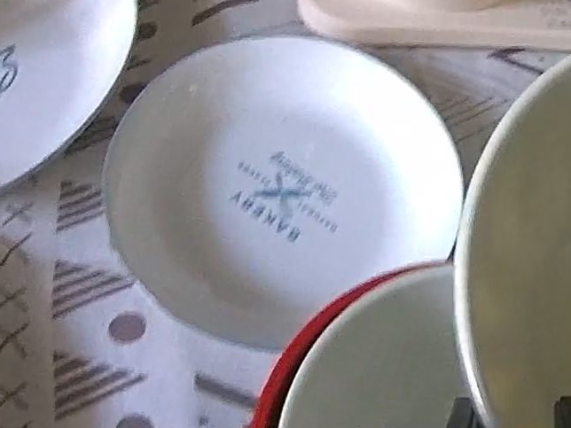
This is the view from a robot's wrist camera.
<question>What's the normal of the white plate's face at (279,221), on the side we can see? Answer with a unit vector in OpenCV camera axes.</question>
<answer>x=0.04, y=-0.46, z=-0.89</answer>
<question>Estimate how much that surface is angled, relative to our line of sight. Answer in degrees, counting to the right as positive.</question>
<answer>2</answer>
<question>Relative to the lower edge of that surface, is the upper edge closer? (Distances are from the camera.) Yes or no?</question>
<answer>no</answer>
